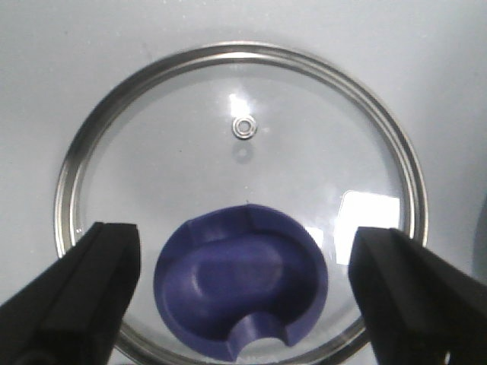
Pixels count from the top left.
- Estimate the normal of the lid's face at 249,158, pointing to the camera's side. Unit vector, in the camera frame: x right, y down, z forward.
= (0.00, 0.27, -0.96)
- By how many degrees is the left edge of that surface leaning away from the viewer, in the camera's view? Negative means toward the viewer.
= -1
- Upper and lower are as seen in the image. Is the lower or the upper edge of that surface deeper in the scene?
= Lower
